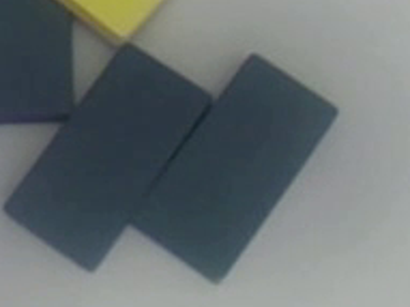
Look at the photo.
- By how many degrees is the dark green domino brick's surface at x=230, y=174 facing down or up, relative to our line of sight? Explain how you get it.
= Normal (right, down, forward): [0.04, -0.28, -0.96]
Result: Up by 15°
